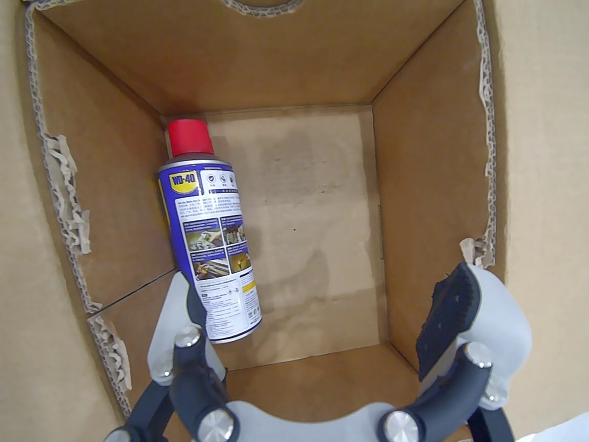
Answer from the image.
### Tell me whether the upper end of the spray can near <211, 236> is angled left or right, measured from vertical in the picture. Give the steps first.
Ends: upper <183, 119>; lower <239, 339>
Result: left

